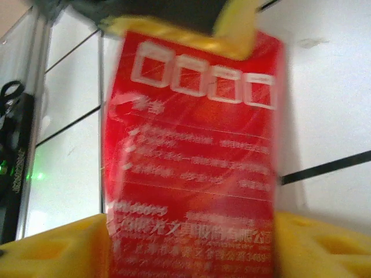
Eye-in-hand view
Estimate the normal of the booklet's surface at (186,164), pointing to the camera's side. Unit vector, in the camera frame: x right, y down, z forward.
(0.25, -0.30, -0.92)

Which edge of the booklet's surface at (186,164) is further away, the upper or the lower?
upper

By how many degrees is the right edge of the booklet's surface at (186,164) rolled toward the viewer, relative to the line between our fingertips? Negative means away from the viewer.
-15

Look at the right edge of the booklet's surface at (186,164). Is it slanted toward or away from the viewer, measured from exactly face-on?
away

